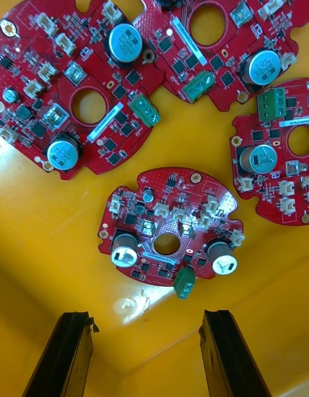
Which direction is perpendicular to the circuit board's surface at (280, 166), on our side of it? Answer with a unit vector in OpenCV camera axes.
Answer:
x=0.03, y=0.13, z=-0.99
